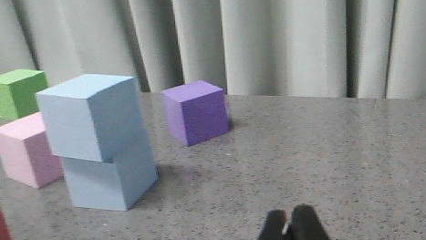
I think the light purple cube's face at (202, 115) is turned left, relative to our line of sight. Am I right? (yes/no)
no
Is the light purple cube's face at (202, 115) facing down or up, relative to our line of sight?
down
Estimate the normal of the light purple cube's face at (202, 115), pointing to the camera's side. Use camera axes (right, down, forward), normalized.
[0.50, 0.25, -0.83]
